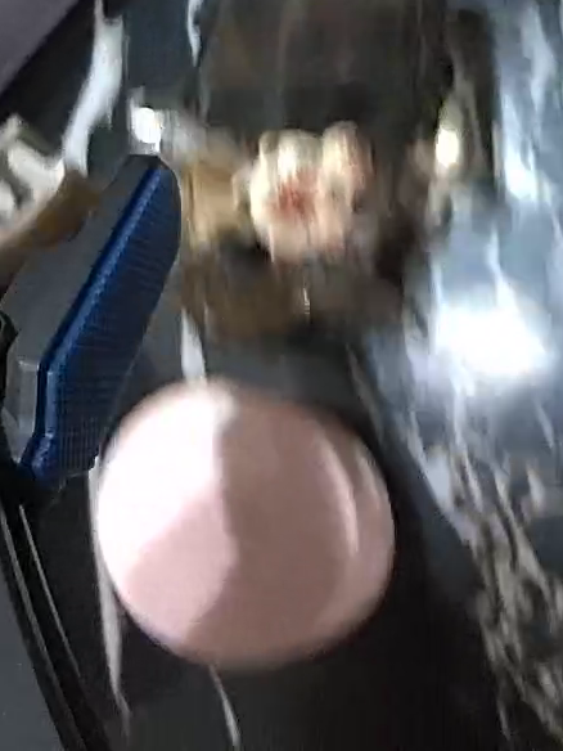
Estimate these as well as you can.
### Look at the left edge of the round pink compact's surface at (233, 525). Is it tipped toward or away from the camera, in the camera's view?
Away

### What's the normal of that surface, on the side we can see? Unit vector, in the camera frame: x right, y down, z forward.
(-0.44, -0.12, -0.89)

